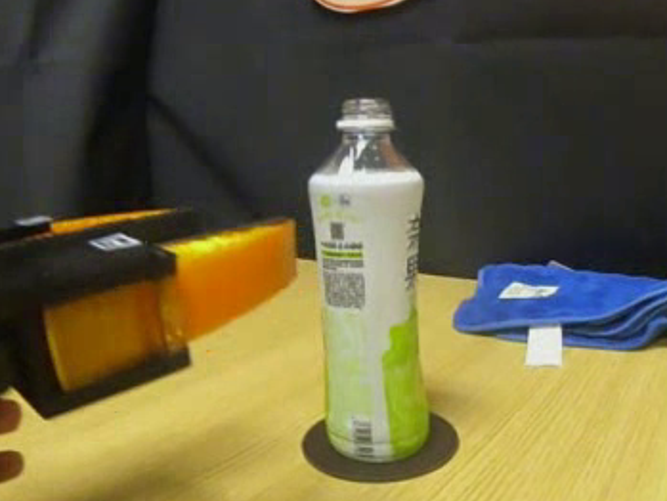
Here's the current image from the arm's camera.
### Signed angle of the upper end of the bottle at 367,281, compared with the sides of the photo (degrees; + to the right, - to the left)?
-2

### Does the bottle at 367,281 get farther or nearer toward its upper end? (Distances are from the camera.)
Nearer.

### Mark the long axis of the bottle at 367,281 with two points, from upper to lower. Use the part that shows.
366,98 and 379,464

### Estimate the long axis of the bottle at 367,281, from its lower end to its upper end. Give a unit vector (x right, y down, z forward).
[-0.04, -0.98, -0.21]

